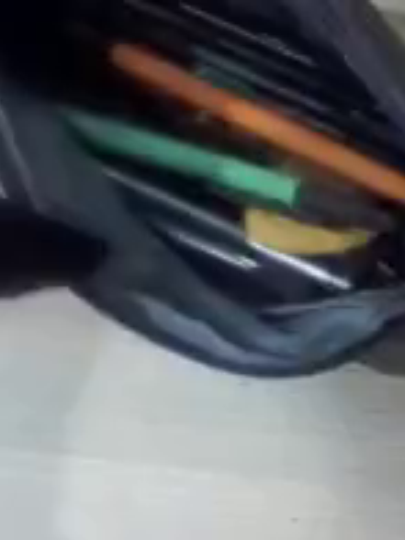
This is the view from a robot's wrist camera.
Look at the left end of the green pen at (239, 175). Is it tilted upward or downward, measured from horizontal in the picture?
upward
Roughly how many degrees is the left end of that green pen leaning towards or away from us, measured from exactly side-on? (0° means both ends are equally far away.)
away from us by 31 deg
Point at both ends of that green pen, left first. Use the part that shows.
(62, 120) and (390, 223)
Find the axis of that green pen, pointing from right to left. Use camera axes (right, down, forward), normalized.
(-0.82, -0.25, 0.51)
